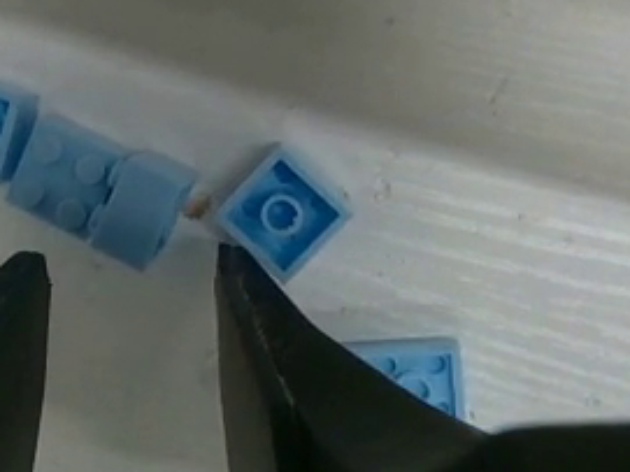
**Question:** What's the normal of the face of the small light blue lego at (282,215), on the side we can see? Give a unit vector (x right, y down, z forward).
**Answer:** [0.07, 0.12, -0.99]

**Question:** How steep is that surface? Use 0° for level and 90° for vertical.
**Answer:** 7 deg

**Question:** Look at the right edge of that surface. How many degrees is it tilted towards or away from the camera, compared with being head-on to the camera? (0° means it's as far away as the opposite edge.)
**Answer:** 2 deg away from the camera

